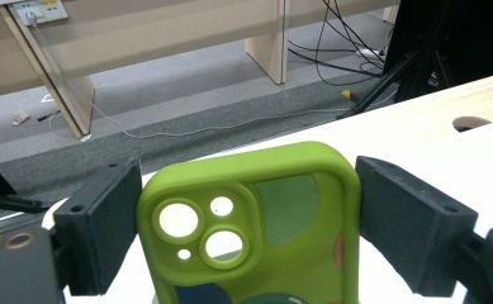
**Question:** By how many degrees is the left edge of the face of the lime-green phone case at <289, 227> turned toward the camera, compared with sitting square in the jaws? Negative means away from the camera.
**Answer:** 1

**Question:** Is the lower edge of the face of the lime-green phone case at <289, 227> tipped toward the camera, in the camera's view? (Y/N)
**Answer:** N

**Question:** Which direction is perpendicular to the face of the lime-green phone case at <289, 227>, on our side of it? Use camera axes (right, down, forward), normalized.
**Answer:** (0.10, 0.26, -0.96)

